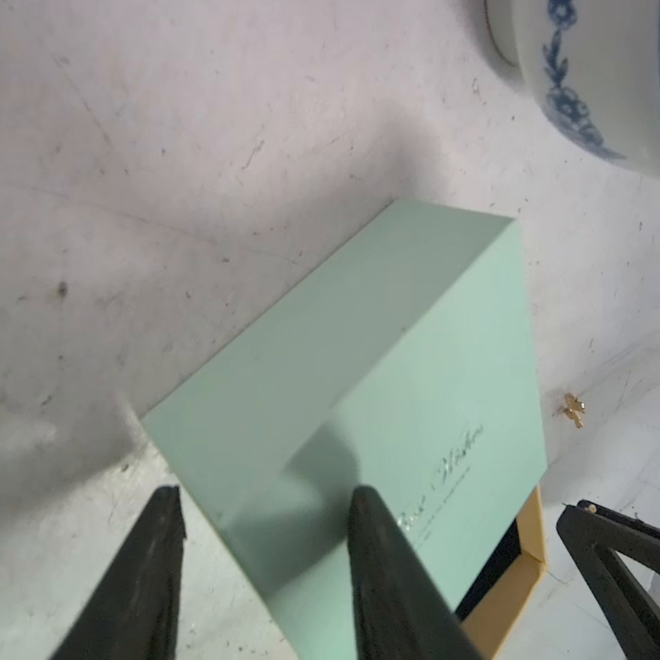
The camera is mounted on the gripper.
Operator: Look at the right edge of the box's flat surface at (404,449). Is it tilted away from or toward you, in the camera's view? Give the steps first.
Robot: Normal (right, down, forward): (0.70, 0.31, -0.65)
Result: Away.
